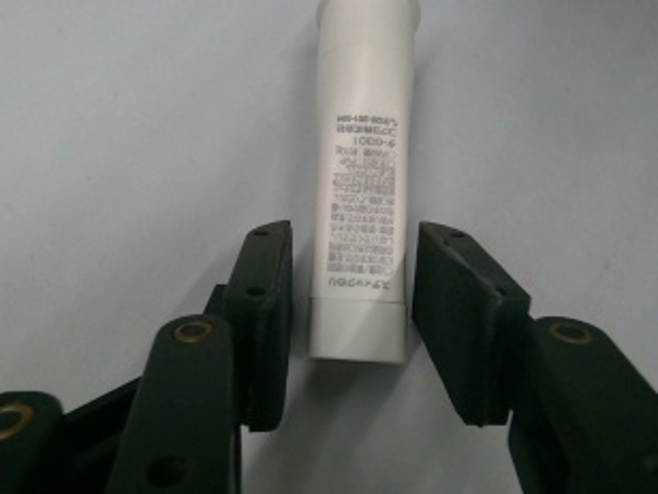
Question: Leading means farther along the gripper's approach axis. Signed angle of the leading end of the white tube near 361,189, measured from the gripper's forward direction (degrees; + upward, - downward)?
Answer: 58

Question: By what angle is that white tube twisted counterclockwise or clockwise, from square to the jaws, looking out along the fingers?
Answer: CW by 6 degrees.

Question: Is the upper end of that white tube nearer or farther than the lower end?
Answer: Farther.

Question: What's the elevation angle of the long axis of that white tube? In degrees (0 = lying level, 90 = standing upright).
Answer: 2 degrees.

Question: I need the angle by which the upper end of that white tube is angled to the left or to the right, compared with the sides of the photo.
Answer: Right by 4 degrees.

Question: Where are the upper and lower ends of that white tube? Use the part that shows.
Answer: 374,0 and 350,360

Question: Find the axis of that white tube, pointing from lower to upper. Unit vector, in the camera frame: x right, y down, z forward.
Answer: [0.08, -0.96, 0.27]

